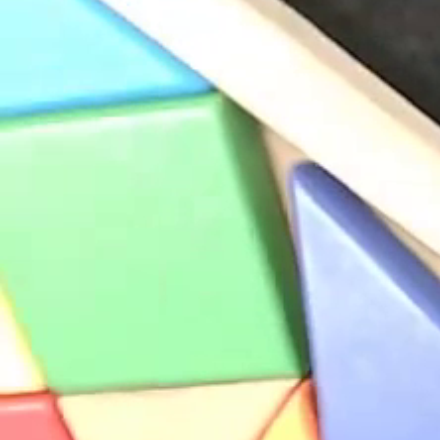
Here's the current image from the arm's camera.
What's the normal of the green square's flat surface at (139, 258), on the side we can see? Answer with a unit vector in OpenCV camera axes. x=-0.39, y=0.28, z=-0.88
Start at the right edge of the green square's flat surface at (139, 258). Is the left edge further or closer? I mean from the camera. Further.
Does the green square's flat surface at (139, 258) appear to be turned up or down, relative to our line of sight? Down.
